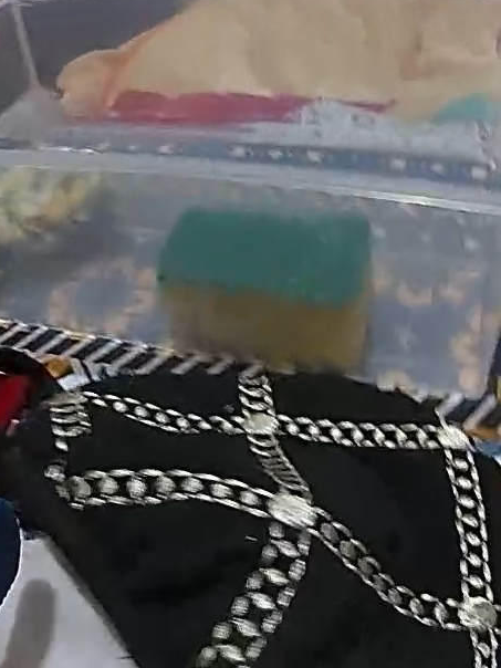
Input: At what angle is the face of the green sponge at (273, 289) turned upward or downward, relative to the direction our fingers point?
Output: Down by 34°.
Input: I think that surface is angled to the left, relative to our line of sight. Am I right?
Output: Yes.
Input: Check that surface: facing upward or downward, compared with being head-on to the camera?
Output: Down.
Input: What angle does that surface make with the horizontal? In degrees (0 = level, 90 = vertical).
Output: 87°.
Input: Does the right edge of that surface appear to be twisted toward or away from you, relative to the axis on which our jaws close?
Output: Toward.
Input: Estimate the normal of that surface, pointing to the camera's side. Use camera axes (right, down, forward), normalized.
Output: [-0.29, 0.75, -0.59]
